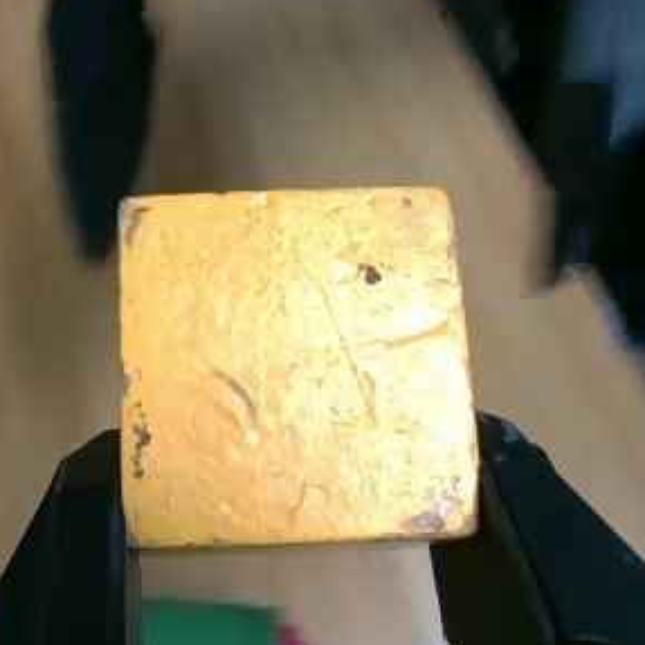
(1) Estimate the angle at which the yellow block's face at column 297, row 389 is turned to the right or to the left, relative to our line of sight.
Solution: 6° right
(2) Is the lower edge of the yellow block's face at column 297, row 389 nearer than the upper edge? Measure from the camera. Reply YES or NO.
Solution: YES
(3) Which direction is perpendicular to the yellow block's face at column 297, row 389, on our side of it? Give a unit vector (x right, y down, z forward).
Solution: x=0.12, y=-0.35, z=-0.93
